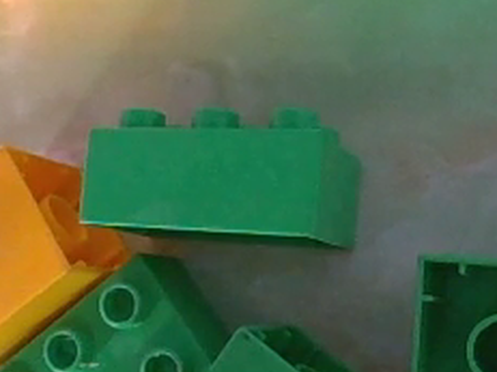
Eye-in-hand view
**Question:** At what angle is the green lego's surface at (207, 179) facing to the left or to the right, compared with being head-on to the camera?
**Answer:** 23° left

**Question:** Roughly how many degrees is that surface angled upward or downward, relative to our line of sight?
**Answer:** 11° up

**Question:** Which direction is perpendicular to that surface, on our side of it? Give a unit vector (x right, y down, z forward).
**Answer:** x=-0.33, y=-0.16, z=-0.93

